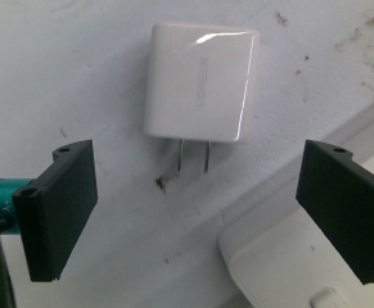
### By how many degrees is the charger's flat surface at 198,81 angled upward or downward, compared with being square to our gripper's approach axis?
upward by 12°

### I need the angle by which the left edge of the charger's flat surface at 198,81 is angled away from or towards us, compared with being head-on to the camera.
towards us by 3°

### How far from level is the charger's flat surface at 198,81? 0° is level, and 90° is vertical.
2°

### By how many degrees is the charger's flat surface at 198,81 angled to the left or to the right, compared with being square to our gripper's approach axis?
to the left by 2°

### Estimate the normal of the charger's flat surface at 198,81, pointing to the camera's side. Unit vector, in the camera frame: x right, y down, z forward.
[0.02, 0.10, -0.99]

